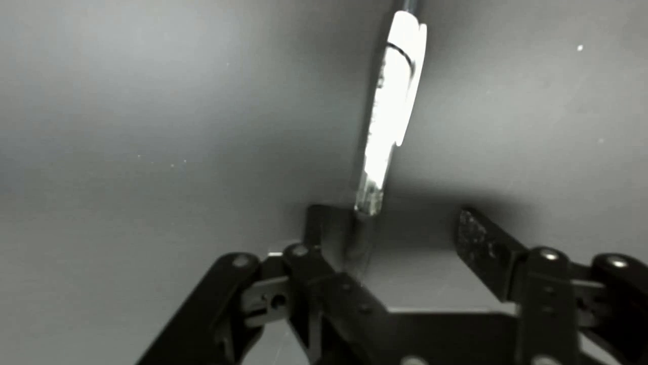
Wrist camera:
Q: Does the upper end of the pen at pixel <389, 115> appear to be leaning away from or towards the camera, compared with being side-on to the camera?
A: Towards
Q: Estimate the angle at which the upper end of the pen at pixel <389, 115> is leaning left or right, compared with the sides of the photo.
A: 14 deg right
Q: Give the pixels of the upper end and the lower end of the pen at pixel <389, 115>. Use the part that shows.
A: <417, 0> and <364, 217>
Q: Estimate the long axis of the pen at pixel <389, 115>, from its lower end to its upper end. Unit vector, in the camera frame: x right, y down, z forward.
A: (0.17, -0.91, -0.39)
